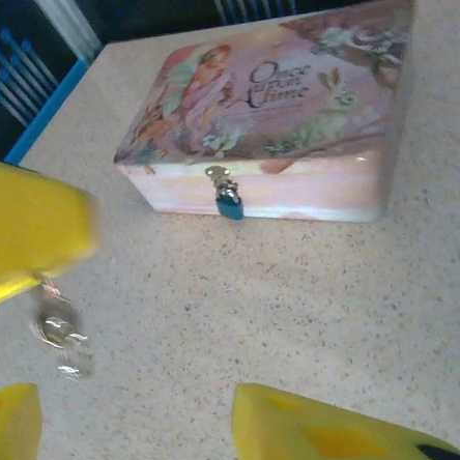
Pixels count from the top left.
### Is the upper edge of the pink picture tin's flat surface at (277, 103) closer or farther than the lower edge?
Farther

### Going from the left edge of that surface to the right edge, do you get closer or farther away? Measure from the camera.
Closer

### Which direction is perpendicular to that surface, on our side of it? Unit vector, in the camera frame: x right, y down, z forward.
[-0.33, -0.54, -0.78]

